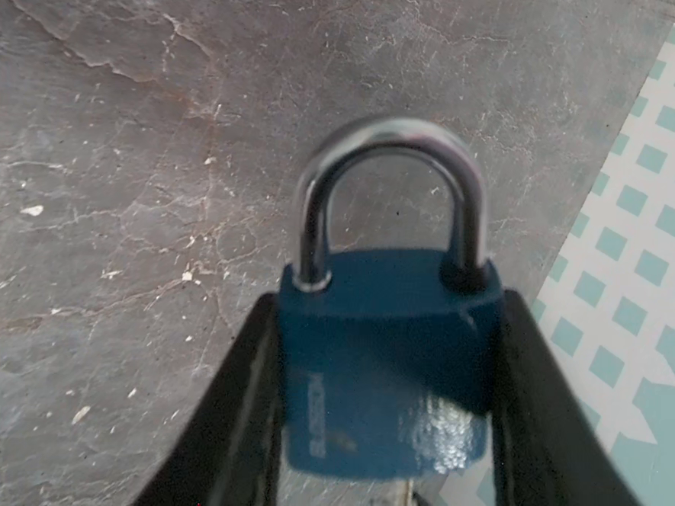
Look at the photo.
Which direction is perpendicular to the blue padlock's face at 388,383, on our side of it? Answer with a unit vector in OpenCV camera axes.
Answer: x=-0.05, y=0.57, z=-0.82
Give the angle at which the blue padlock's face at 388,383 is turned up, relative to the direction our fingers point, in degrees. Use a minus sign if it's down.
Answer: 14
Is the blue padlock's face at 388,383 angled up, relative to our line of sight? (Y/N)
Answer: N
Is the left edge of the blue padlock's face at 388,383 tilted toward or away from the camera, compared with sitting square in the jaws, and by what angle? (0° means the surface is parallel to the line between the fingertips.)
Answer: 1 deg toward
